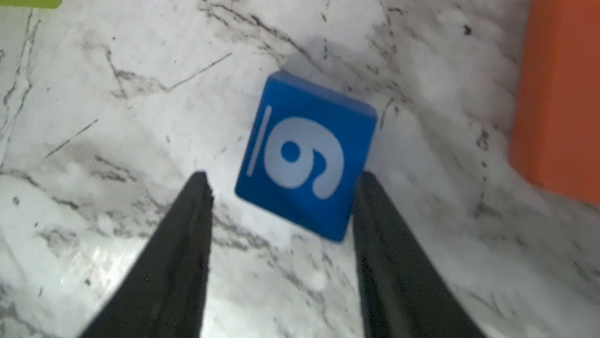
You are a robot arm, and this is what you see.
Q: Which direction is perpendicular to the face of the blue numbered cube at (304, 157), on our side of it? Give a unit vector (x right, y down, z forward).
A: [-0.13, 0.24, -0.96]
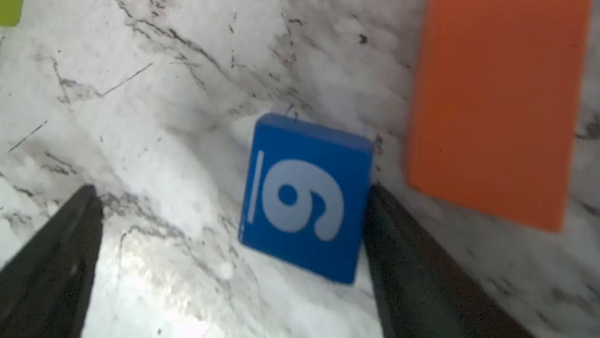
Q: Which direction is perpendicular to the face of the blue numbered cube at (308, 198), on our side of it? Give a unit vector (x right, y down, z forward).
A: [-0.11, 0.30, -0.95]
